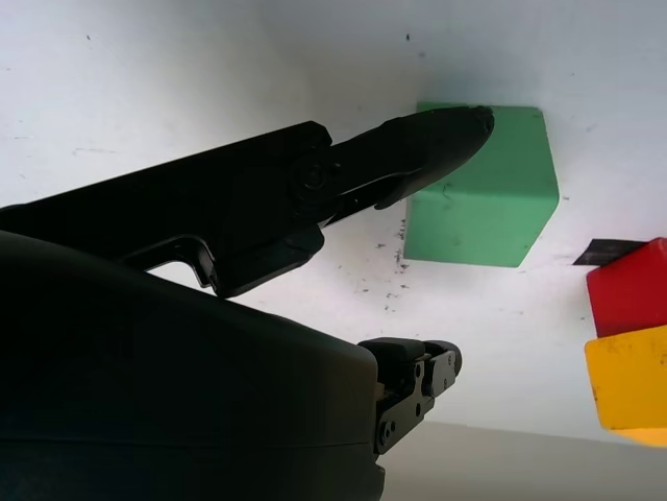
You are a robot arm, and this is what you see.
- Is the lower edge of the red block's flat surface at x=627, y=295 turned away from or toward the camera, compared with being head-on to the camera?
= Toward
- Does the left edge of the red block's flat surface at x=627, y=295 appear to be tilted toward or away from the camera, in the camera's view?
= Away
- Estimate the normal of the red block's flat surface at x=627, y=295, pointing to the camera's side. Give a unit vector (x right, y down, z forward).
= x=-0.95, y=-0.27, z=-0.13
